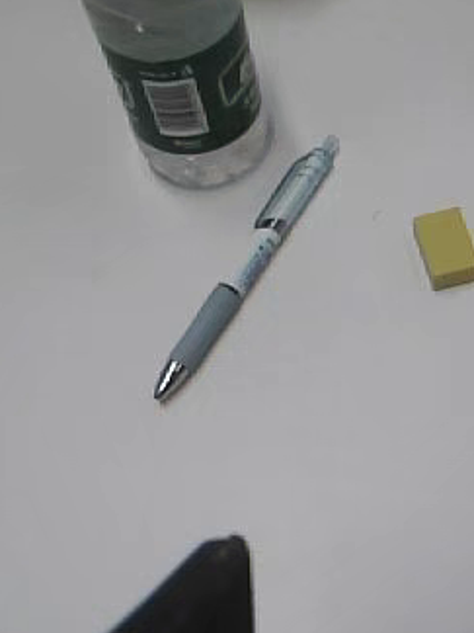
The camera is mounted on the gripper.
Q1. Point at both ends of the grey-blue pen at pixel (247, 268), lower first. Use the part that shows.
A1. (160, 400) and (333, 136)

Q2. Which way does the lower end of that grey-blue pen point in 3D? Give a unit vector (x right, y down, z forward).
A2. x=-0.48, y=0.75, z=-0.46

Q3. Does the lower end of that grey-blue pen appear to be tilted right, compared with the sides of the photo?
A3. No

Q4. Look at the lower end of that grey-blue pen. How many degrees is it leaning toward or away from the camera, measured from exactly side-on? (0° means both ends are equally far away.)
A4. Toward by 31°

